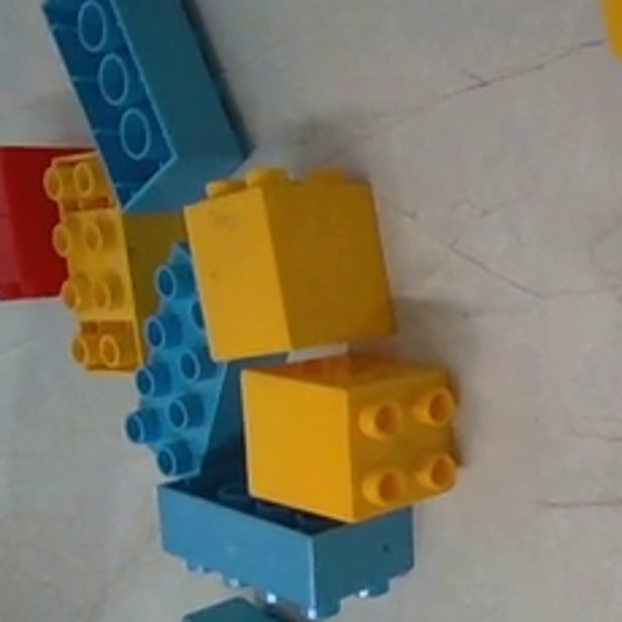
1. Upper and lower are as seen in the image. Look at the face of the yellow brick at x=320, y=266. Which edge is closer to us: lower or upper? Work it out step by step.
Normal (right, down, forward): [0.58, -0.11, -0.80]
Result: lower
